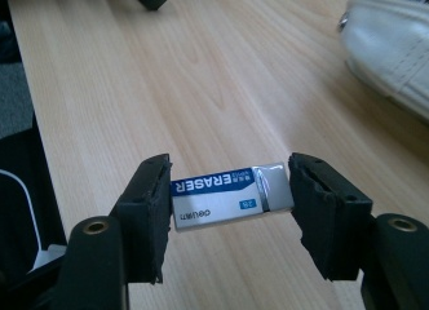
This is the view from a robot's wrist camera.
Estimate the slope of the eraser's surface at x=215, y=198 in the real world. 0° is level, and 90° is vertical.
10 degrees
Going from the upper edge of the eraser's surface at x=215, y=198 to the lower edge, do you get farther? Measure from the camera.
nope
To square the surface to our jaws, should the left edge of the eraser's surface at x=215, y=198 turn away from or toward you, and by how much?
turn it toward me by 4 degrees
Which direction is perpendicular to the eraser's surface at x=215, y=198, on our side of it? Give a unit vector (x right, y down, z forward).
[-0.04, -0.30, -0.95]
